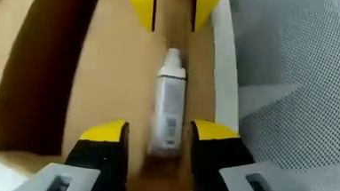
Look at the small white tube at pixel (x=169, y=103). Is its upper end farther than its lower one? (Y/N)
Y
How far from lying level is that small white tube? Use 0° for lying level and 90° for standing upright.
1°
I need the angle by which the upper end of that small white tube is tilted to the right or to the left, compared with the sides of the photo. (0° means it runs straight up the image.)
To the right by 6°
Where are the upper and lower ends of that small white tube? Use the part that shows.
(x=174, y=48) and (x=163, y=157)
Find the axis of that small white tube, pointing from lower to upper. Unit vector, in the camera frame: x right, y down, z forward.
(0.09, -0.97, 0.23)
